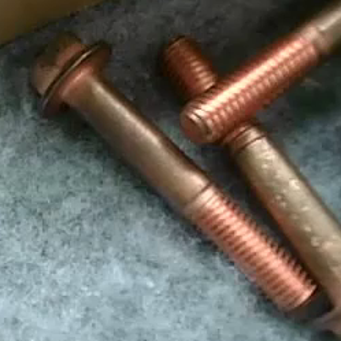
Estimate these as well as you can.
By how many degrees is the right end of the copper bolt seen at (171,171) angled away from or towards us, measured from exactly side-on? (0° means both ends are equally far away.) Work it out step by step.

Ends: right (306,303); left (46,49)
Axis, left to right (right, down, forward): [0.70, 0.71, -0.07]
Result: Towards by 4 deg.

